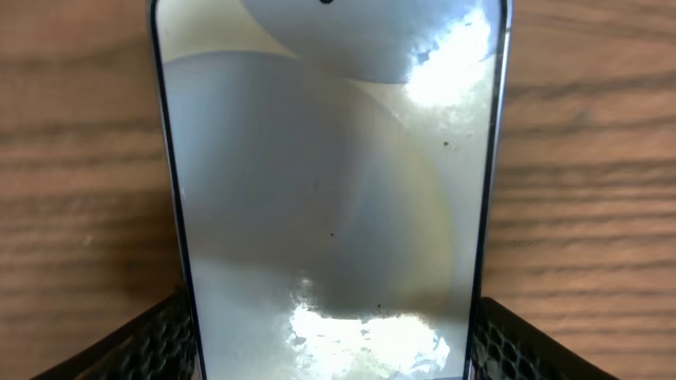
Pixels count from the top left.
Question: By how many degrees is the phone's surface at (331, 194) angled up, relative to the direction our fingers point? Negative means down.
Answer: 12

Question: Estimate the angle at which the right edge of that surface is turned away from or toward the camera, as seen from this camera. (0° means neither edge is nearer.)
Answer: 2° toward the camera

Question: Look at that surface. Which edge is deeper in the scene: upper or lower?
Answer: the lower edge

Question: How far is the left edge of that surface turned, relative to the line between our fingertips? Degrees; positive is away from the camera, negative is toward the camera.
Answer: 0

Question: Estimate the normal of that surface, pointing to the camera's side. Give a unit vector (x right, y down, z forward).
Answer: x=-0.01, y=0.25, z=-0.97

